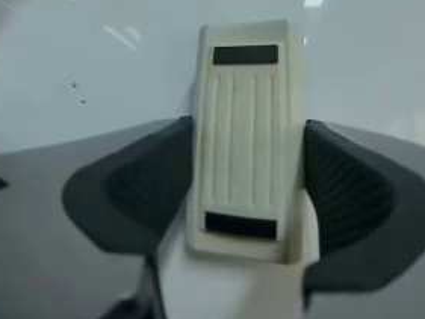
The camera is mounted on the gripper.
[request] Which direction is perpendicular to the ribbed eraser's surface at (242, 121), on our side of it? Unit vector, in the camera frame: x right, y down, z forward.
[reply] [-0.26, 0.12, -0.96]
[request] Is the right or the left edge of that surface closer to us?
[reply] the right edge
